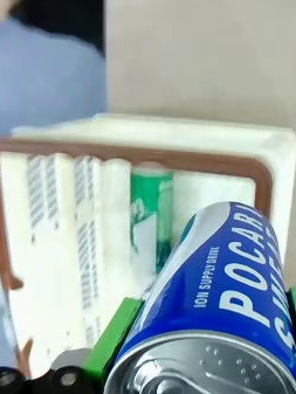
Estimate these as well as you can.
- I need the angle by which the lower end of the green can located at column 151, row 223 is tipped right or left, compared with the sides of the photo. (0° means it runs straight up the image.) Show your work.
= Ends: lower column 149, row 284; upper column 153, row 163
Result: left by 2 deg
